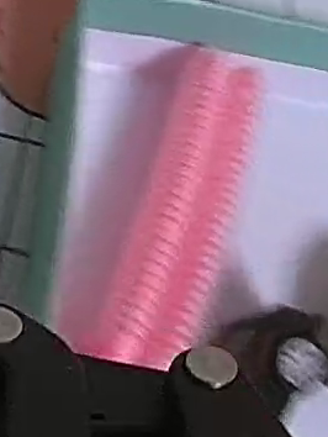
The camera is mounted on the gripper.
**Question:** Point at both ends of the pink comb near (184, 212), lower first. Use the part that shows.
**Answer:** (133, 367) and (220, 51)

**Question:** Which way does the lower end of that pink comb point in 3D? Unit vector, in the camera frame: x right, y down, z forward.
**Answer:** [-0.24, 0.87, -0.43]

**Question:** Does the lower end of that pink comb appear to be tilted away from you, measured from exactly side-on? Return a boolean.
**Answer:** false

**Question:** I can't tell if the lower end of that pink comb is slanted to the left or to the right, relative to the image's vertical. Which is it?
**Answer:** left

